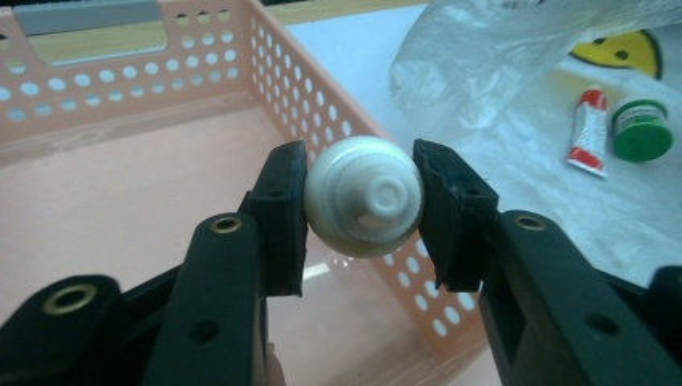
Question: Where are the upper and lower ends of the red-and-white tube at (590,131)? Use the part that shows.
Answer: (594,85) and (586,175)

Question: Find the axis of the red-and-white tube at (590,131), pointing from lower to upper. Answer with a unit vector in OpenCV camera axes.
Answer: (0.45, -0.70, 0.55)

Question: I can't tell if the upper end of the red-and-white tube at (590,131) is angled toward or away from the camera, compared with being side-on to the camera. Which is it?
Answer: Away.

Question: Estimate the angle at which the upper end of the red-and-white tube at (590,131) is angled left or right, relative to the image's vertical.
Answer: 6 deg right.

